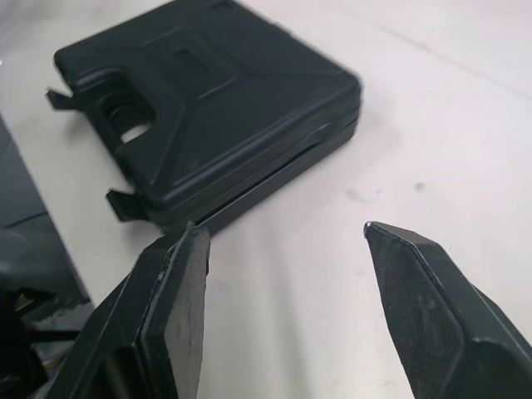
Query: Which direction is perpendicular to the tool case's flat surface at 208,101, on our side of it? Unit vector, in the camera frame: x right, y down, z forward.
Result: [-0.10, -0.52, -0.85]
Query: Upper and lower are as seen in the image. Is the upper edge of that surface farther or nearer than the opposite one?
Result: Farther
